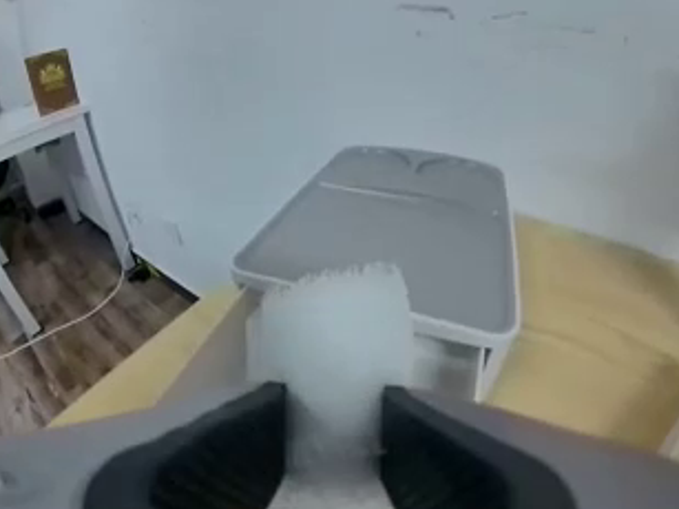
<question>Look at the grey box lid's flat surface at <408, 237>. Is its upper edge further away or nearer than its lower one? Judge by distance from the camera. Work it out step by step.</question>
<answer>Normal (right, down, forward): (-0.05, -0.75, -0.66)
Result: Further away.</answer>
